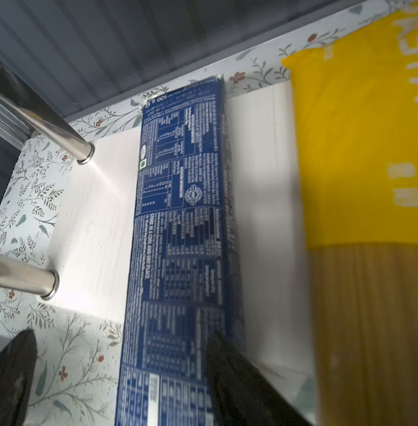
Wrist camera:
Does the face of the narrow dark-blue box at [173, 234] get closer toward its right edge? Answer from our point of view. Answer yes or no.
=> Yes
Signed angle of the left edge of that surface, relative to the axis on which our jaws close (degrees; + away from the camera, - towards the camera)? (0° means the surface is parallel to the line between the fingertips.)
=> 32
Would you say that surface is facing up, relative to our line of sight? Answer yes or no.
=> Yes
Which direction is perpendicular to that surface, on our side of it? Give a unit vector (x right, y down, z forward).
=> (-0.24, -0.41, -0.88)
